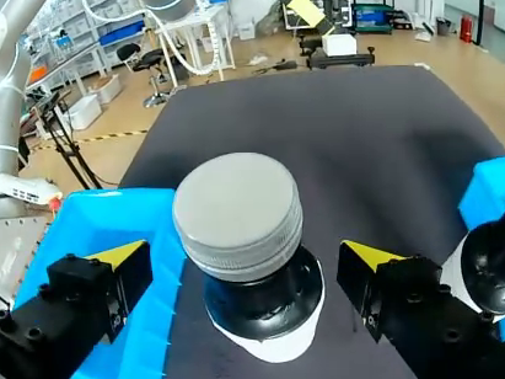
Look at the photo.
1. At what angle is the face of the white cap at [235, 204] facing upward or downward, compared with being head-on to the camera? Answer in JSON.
{"direction": "up", "degrees": 35}
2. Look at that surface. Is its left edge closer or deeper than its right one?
deeper
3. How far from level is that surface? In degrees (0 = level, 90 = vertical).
5 degrees
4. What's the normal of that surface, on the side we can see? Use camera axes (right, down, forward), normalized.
(-0.16, -0.61, -0.78)
